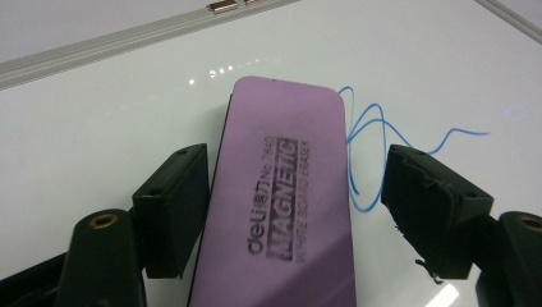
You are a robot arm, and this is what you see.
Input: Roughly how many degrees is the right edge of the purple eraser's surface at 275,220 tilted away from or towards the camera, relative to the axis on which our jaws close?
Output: Away by 2 degrees.
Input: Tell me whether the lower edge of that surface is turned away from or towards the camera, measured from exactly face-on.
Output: Towards.
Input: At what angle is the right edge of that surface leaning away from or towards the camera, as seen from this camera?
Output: Away by 3 degrees.
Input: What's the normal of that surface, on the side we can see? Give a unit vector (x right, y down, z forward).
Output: [0.04, -0.49, -0.87]
